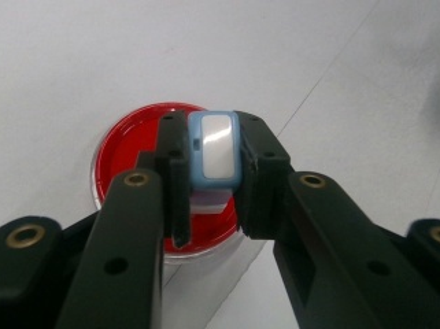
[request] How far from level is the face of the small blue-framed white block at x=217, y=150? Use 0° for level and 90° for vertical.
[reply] 15 deg
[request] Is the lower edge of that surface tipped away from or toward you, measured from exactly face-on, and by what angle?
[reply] 19 deg toward me
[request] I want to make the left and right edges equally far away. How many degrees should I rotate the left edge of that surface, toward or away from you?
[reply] turn it 4 deg away from me
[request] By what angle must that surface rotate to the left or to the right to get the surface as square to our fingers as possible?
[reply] turn it 2 deg to the right
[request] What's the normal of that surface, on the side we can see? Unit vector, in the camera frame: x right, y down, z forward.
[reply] (0.07, -0.28, -0.96)
